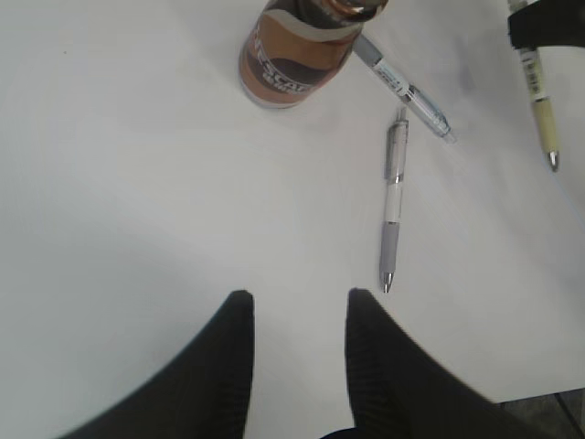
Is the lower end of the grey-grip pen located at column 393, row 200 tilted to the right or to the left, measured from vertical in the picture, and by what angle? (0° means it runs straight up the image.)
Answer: 5° left
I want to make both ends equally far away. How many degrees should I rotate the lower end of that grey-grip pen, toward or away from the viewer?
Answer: turn it 7° away from the viewer
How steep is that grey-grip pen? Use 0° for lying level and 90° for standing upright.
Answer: 0°
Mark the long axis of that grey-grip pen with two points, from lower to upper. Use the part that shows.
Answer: column 385, row 293 and column 401, row 107
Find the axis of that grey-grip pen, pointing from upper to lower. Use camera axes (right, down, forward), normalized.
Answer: (-0.10, 0.99, -0.06)
